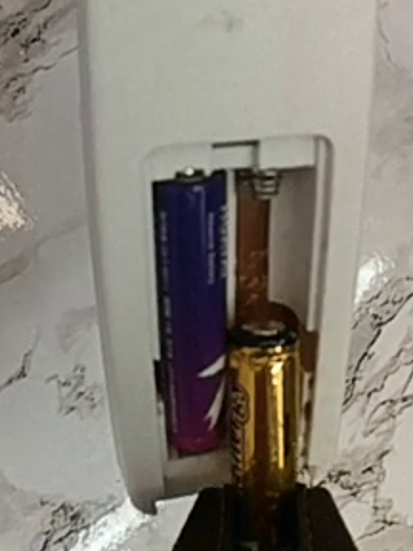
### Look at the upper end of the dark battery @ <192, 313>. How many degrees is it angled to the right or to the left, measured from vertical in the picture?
1° to the left.

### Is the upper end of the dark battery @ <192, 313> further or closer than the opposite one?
Closer.

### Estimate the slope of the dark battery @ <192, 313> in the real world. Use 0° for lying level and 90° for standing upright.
25°.

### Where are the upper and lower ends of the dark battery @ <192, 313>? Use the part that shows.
<191, 173> and <195, 454>

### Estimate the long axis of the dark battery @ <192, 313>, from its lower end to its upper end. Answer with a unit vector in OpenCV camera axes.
x=0.00, y=-0.89, z=-0.46

